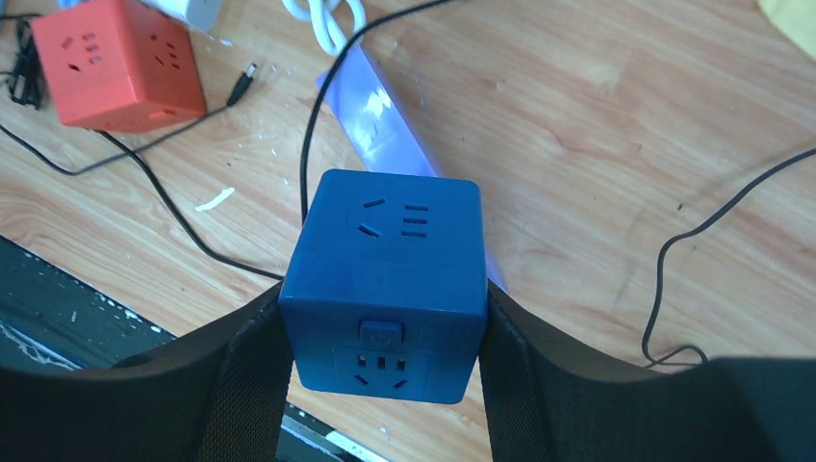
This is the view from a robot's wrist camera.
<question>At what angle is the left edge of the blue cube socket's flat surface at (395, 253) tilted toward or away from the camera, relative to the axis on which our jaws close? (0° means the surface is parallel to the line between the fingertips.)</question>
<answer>3 deg toward.</answer>
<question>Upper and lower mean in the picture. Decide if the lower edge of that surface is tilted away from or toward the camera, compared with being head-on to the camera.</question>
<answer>Toward.</answer>
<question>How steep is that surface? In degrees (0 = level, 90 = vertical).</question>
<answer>50 deg.</answer>
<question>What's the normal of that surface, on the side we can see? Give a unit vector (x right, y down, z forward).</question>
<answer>(0.05, -0.65, -0.76)</answer>
